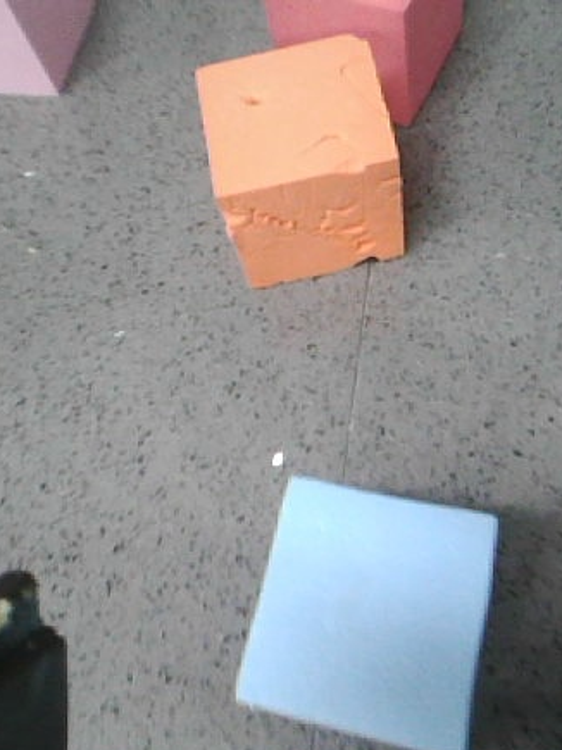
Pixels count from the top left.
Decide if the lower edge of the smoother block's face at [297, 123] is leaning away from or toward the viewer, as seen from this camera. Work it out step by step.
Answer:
Normal (right, down, forward): (-0.14, -0.42, -0.90)
Result: toward the viewer
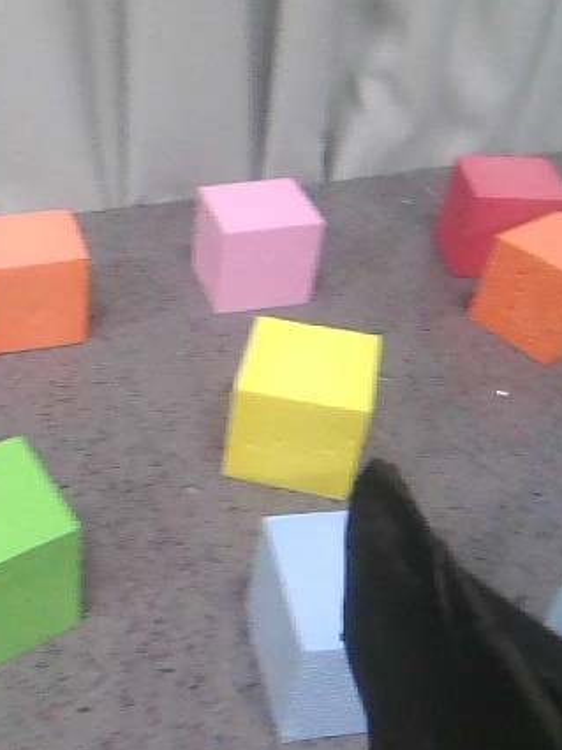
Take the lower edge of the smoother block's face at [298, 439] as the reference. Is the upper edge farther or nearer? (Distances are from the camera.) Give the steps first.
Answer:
Normal (right, down, forward): (-0.12, 0.61, -0.78)
Result: nearer
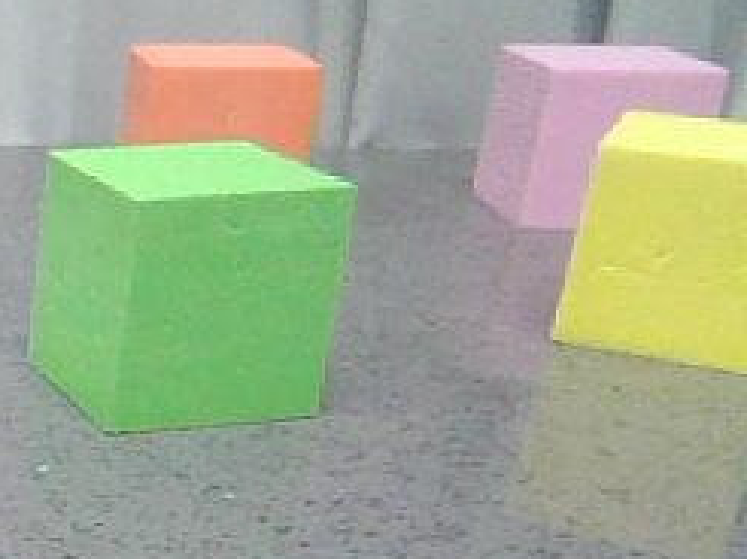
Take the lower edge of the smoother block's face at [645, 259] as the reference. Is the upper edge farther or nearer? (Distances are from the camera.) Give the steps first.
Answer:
Normal (right, down, forward): (-0.24, 0.24, -0.94)
Result: nearer
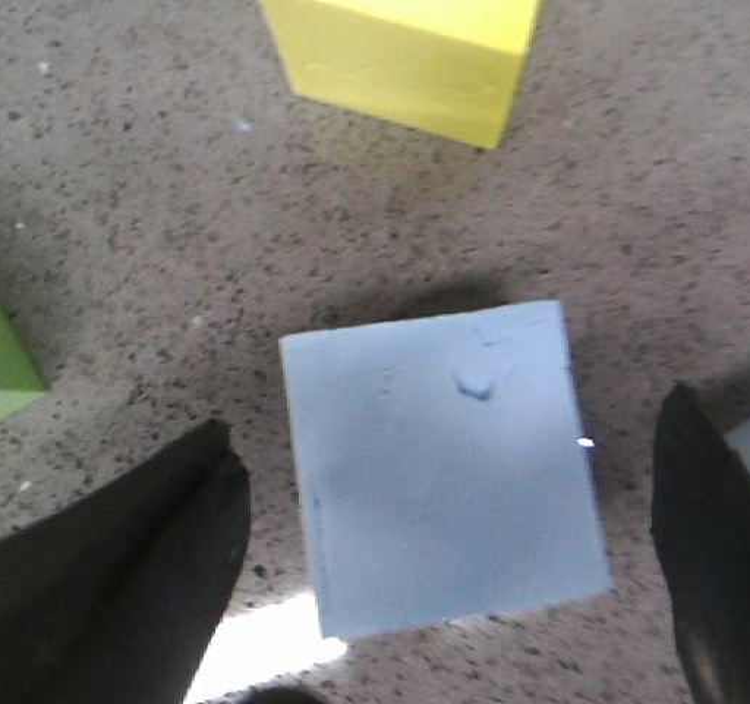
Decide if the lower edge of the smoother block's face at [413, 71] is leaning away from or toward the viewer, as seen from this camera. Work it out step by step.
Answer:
Normal (right, down, forward): (-0.25, 0.97, -0.06)
Result: away from the viewer
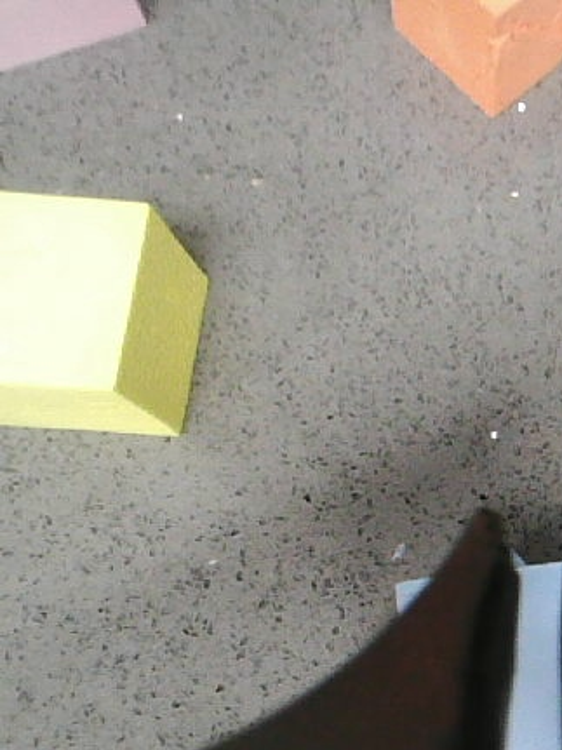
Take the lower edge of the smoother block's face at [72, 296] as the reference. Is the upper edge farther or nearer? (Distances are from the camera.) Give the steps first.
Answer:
Normal (right, down, forward): (-0.19, -0.28, -0.94)
Result: farther
